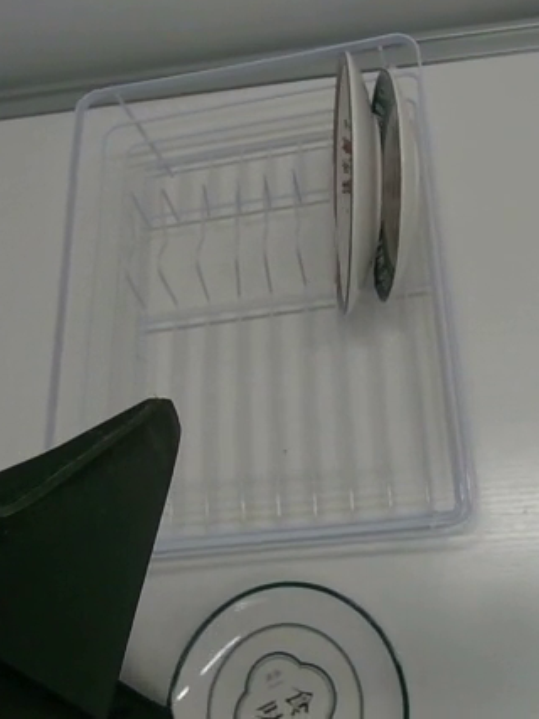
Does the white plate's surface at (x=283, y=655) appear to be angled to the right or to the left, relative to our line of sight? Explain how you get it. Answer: Normal (right, down, forward): (-0.32, -0.29, -0.90)
Result: Left
